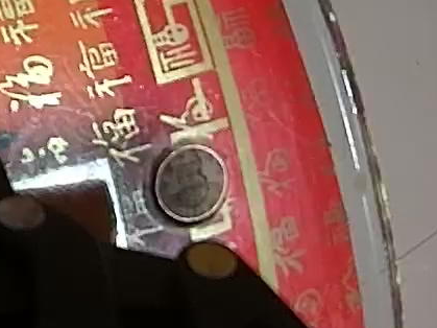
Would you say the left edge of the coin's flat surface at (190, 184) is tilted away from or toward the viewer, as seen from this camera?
Toward
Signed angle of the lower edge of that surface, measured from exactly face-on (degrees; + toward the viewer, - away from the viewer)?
2
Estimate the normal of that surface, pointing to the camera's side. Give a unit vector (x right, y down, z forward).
(0.33, -0.07, -0.94)
